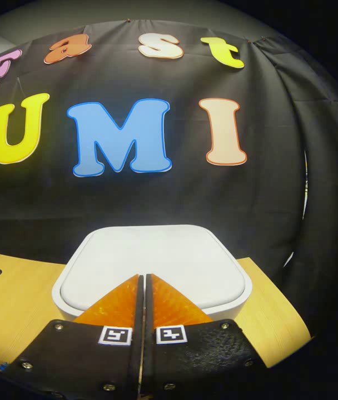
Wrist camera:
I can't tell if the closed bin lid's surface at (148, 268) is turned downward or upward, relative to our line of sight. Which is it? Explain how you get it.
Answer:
Normal (right, down, forward): [0.01, -0.97, -0.25]
Result: Up.
